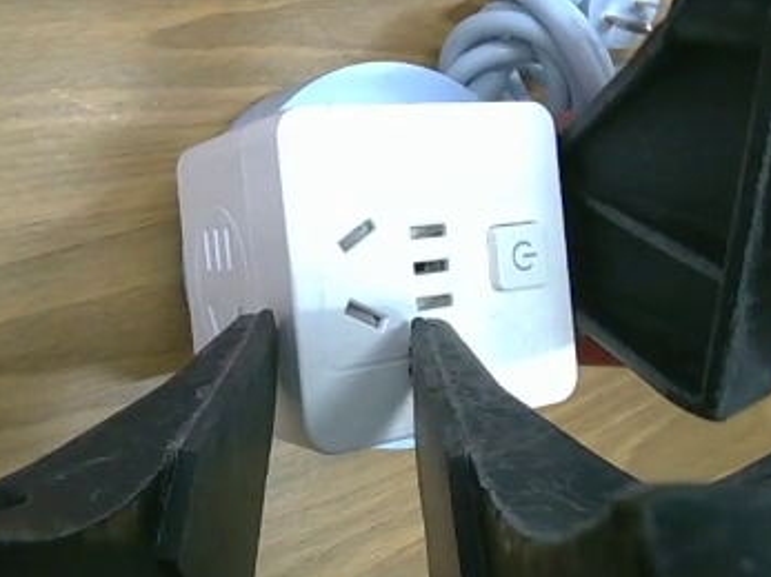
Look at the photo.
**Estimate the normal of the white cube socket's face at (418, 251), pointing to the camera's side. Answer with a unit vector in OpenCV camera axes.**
(0.47, 0.02, -0.88)

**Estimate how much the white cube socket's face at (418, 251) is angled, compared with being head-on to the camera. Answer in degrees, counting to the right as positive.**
30

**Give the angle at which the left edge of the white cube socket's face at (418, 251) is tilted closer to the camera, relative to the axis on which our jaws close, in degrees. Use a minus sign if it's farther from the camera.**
28

